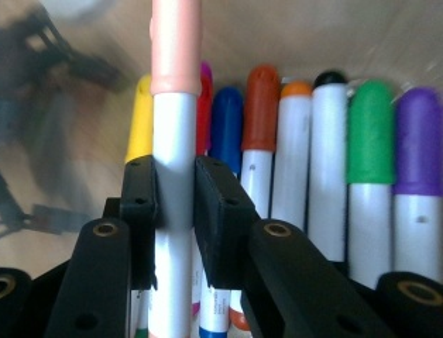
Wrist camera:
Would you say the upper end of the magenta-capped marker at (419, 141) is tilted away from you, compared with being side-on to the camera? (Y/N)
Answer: Y
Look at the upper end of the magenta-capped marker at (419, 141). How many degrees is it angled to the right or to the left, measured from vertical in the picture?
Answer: 4 degrees to the left.
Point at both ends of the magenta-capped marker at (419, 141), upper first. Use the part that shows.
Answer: (415, 88) and (423, 195)
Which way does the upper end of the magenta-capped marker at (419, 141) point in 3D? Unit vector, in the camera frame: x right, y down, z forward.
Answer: (0.06, -0.97, 0.23)
